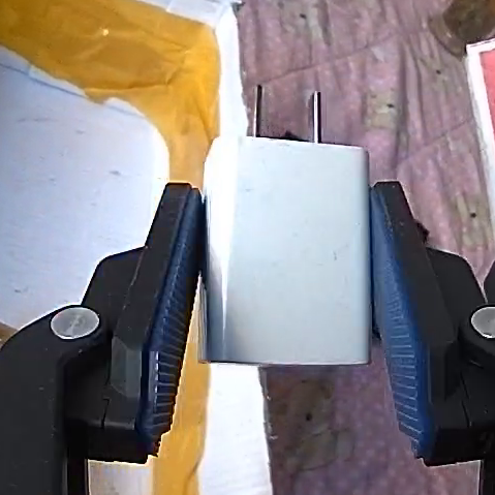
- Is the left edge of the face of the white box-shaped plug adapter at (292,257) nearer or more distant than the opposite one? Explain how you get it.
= Normal (right, down, forward): x=0.16, y=-0.04, z=-0.99
Result: nearer
